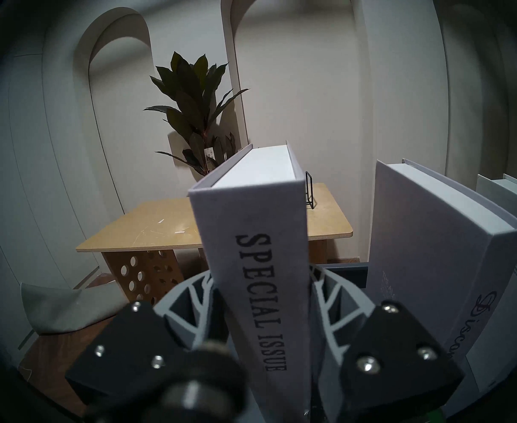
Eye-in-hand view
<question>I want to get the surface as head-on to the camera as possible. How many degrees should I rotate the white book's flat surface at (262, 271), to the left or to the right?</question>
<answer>Turn it 4° right.</answer>
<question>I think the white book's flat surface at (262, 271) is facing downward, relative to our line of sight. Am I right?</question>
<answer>Yes.</answer>
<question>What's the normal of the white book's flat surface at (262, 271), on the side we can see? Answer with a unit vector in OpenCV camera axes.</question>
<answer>[-0.08, 0.38, -0.92]</answer>
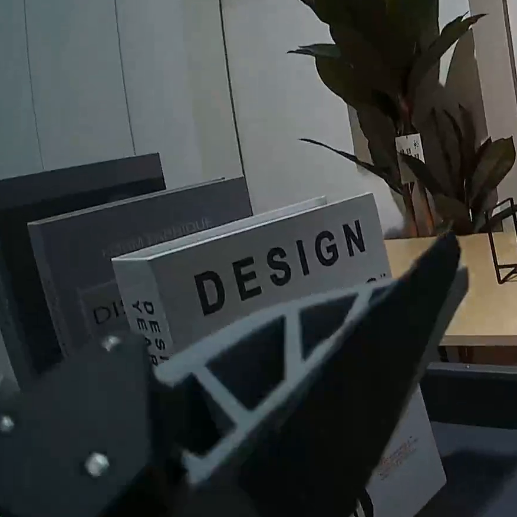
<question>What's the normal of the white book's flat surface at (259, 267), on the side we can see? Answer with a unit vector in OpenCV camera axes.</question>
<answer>[0.57, -0.02, -0.82]</answer>
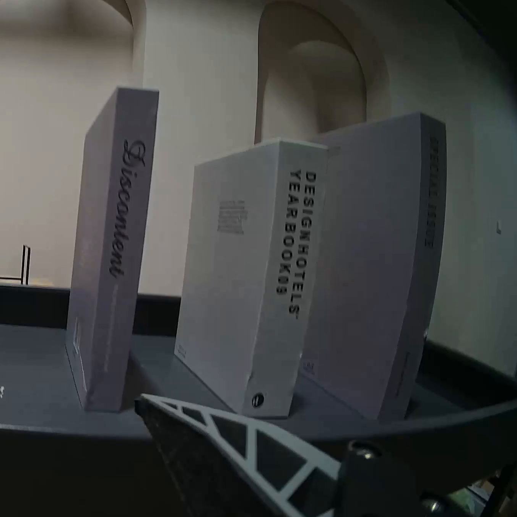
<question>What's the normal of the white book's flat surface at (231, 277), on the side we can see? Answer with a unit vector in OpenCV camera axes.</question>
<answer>[-0.83, -0.07, -0.55]</answer>
